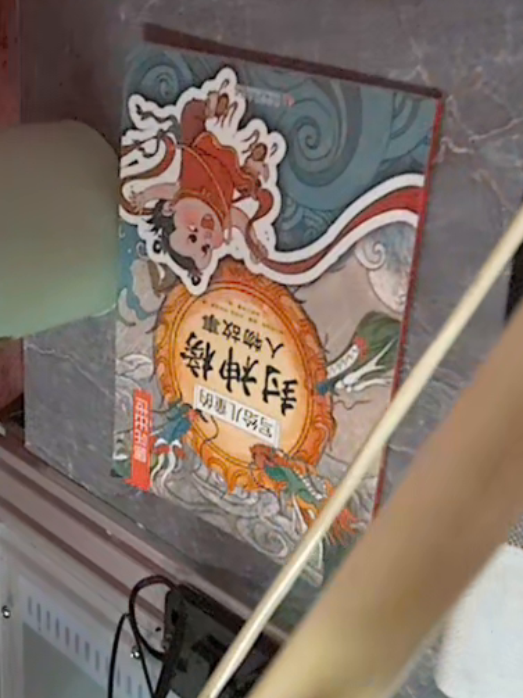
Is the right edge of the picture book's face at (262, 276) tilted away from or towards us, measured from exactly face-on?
Towards
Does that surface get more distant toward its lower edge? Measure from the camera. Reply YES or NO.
YES
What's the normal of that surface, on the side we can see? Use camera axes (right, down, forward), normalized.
x=-0.60, y=0.26, z=-0.75
